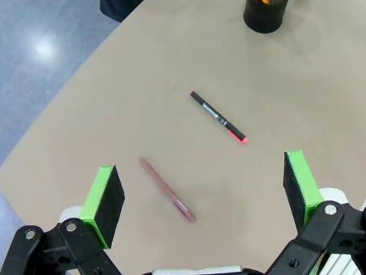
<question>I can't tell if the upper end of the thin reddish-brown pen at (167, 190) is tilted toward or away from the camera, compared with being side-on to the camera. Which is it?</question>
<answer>Away</answer>
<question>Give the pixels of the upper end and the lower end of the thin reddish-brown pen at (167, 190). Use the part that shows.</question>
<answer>(140, 158) and (194, 221)</answer>
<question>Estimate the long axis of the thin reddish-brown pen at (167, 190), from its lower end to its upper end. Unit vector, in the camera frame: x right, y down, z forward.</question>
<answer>(-0.64, -0.73, 0.24)</answer>
